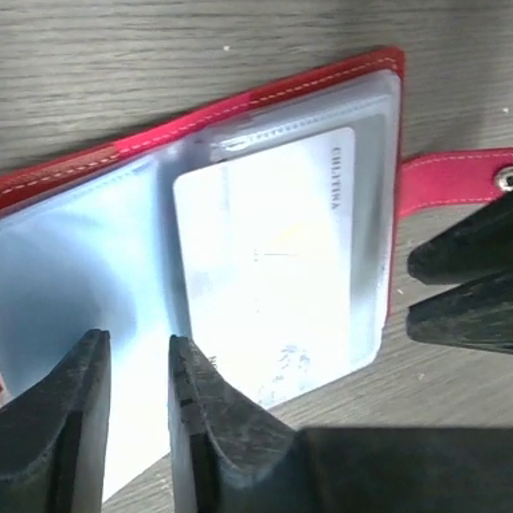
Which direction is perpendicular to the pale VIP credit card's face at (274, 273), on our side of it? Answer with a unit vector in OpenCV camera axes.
(0.58, 0.35, -0.74)
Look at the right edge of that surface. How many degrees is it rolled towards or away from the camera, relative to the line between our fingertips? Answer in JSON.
{"direction": "away", "degrees": 25}
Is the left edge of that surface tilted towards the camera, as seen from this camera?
Yes.
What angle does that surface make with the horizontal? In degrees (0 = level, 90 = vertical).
4°.
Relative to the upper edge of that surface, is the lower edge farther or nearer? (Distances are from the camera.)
Farther.
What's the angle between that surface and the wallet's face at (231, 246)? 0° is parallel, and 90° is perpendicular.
2°.
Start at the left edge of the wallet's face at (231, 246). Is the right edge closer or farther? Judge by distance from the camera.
Farther.
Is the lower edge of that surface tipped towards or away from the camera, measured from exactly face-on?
Away.
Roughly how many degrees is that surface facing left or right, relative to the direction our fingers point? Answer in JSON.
{"direction": "right", "degrees": 26}
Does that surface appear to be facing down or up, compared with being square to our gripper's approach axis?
Up.
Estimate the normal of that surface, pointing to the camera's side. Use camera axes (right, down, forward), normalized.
(0.56, 0.34, -0.76)
